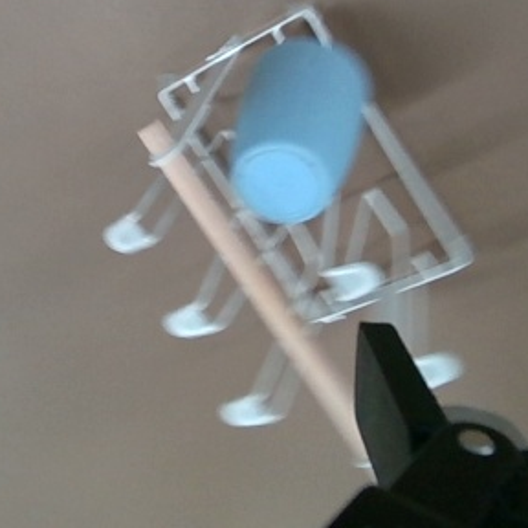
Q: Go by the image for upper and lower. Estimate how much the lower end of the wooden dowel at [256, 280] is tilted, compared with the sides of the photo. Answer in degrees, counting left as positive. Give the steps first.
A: Ends: lower [380, 457]; upper [146, 125]
Result: -35
